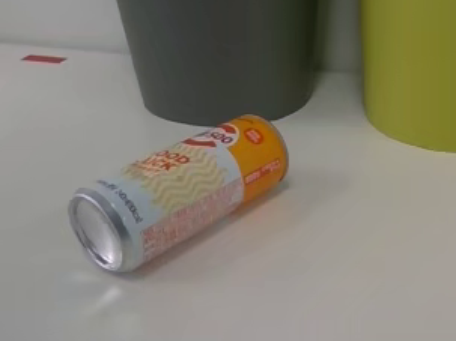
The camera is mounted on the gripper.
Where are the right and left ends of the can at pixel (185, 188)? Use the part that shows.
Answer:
(281, 135) and (82, 245)
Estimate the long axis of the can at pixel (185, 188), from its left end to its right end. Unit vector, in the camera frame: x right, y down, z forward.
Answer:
x=0.69, y=-0.39, z=0.61
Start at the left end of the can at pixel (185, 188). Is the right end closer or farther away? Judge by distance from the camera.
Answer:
Farther away.
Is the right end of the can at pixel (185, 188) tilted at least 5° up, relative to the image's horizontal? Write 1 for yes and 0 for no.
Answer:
1
